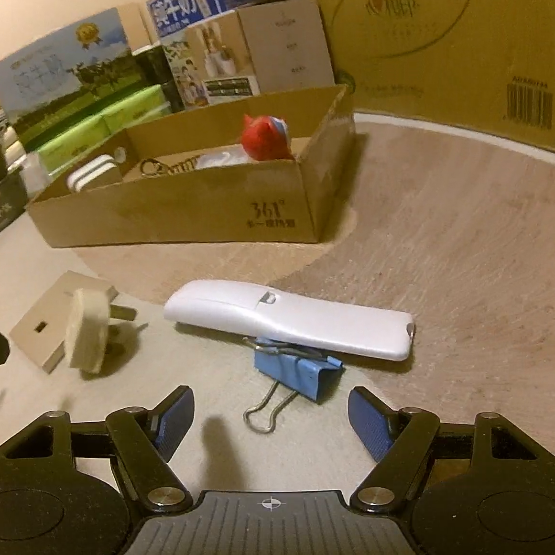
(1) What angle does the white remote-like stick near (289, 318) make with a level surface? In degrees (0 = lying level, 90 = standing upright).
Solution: 5 degrees.
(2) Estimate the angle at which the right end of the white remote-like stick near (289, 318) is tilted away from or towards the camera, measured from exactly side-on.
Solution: Towards the camera by 20 degrees.
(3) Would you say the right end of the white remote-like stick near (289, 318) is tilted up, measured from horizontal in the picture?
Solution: Nope.
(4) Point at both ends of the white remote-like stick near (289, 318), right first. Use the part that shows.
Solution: (412, 343) and (167, 293)
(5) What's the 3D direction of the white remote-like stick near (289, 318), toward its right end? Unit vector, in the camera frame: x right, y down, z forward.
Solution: x=0.92, y=0.15, z=-0.35
